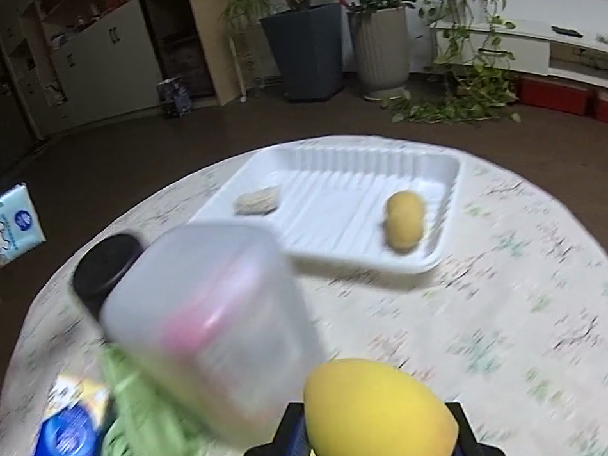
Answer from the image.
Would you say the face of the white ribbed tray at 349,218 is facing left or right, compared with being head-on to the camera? left
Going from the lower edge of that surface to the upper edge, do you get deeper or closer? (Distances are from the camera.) deeper
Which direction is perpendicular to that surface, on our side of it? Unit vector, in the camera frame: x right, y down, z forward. [-0.23, -0.78, -0.59]
